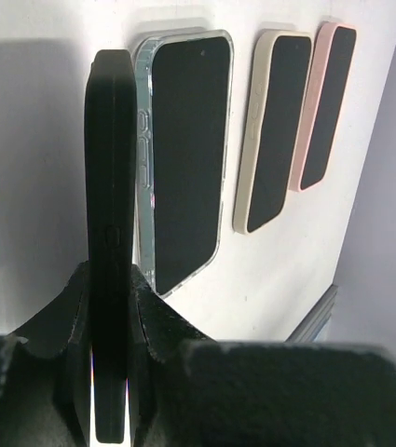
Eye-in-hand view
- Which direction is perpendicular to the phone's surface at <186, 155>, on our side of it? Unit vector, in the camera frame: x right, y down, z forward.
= x=0.81, y=0.30, z=-0.50
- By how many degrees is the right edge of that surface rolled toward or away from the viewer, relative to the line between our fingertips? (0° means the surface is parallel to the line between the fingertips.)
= Away by 43 deg.
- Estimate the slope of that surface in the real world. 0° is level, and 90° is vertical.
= 2 deg.
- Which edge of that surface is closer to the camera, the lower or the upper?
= Upper.
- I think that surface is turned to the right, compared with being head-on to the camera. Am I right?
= Yep.
